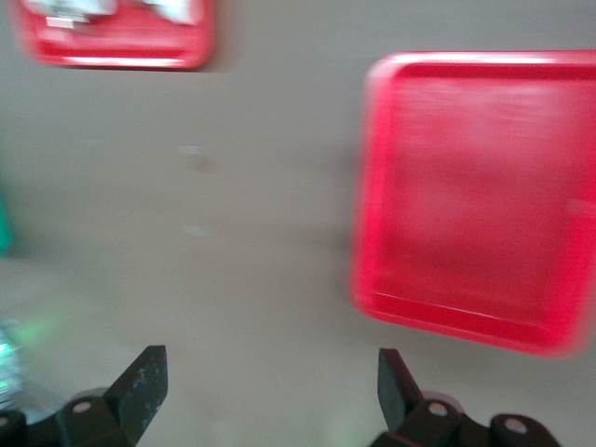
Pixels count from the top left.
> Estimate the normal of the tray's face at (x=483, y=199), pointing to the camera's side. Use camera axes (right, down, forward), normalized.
x=-0.36, y=0.30, z=-0.88
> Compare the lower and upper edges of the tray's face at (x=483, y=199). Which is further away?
the lower edge
